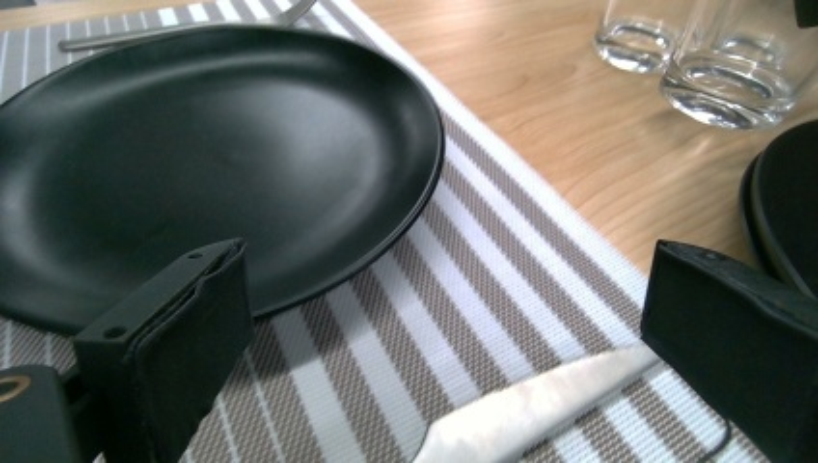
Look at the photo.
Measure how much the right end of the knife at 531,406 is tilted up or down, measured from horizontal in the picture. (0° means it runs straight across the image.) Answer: 23 degrees up
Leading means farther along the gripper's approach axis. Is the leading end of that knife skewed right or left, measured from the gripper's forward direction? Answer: right
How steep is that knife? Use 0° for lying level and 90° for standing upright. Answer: 2 degrees
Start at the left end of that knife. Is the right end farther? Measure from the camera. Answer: yep
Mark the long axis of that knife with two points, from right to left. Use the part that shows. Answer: 655,353 and 413,455
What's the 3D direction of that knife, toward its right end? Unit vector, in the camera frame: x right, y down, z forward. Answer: x=0.93, y=-0.23, z=0.29
